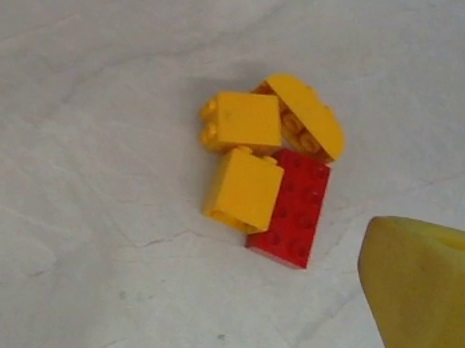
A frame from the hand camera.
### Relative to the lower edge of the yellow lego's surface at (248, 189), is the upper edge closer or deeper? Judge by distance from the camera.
Deeper

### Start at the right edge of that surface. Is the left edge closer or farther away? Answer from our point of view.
Closer

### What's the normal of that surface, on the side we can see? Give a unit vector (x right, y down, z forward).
[0.28, -0.16, -0.94]

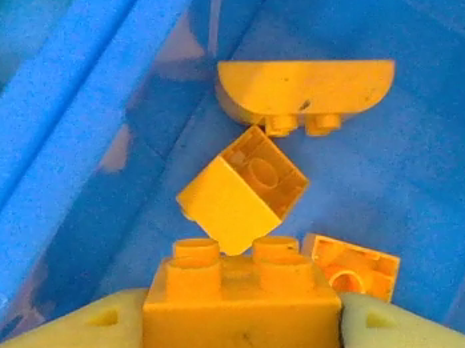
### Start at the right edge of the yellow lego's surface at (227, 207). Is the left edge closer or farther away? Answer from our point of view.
Farther away

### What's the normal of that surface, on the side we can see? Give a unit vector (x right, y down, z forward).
[-0.38, 0.36, -0.85]

